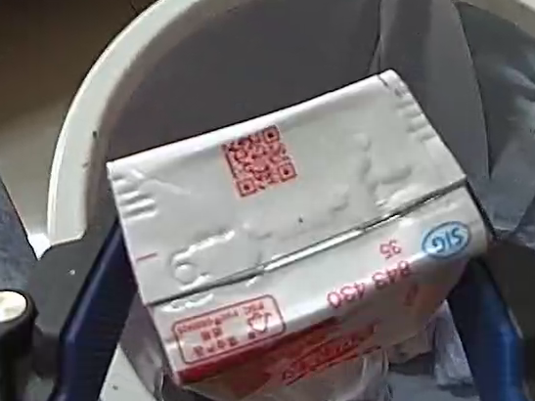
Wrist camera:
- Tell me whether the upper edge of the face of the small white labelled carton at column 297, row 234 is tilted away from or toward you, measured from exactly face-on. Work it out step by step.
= Normal (right, down, forward): x=-0.03, y=-0.36, z=-0.93
Result: away
